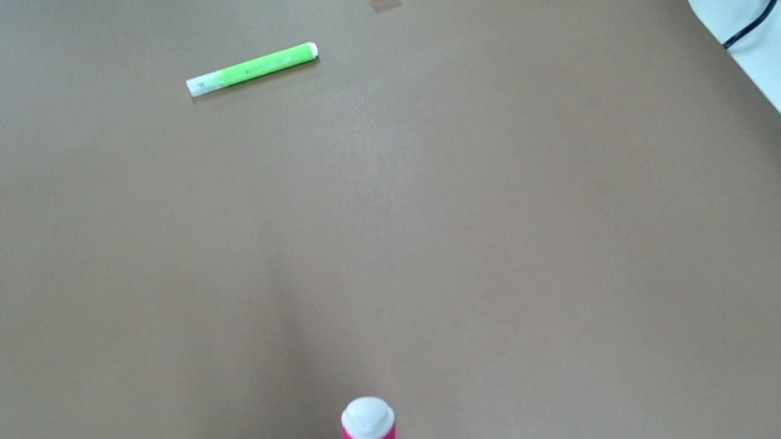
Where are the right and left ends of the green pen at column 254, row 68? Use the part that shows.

column 317, row 49 and column 188, row 89

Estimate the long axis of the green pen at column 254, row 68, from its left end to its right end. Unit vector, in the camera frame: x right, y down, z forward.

(0.94, -0.32, 0.11)

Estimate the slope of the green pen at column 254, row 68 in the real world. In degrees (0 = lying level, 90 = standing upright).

0°

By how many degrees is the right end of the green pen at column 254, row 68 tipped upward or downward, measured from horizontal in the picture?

up by 17°

